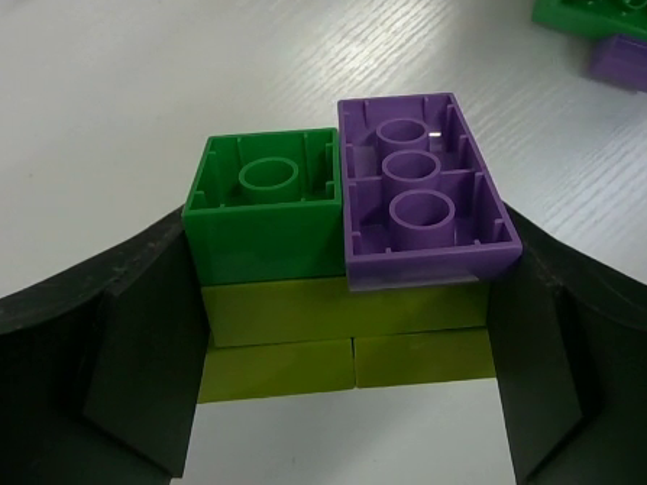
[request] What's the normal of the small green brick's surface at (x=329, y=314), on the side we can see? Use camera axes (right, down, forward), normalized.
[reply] (-0.04, 0.63, -0.77)
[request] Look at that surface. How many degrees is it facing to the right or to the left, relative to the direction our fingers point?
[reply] Right by 2°
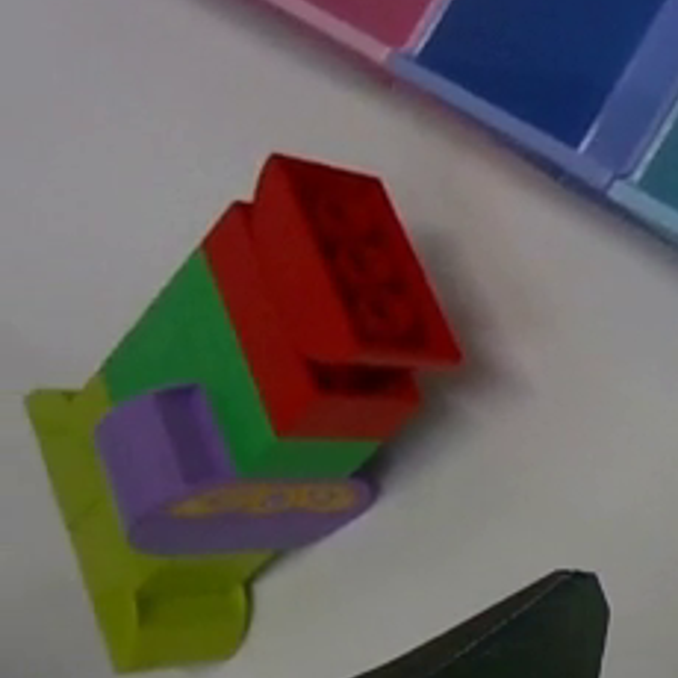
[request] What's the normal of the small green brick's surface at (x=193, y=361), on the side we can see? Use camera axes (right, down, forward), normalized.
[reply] (-0.82, -0.07, -0.57)
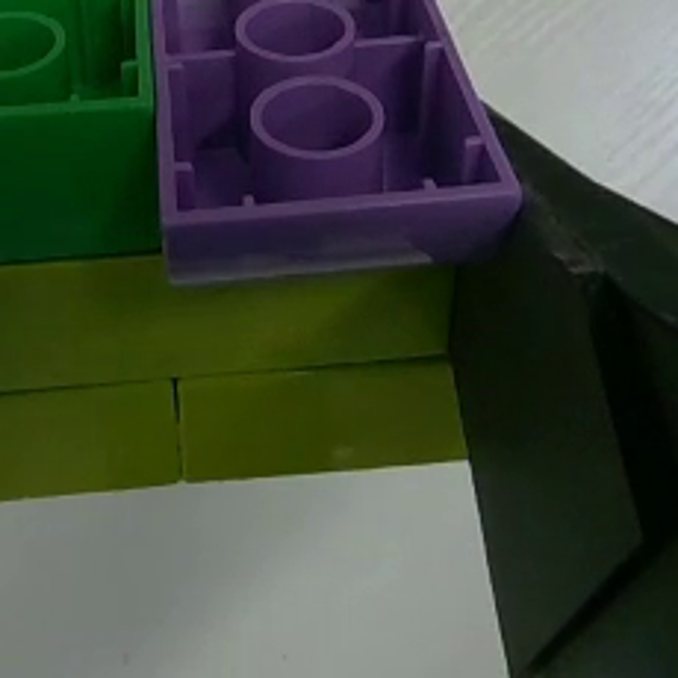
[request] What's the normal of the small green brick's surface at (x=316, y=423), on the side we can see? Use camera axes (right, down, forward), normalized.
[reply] (0.11, 0.63, -0.77)
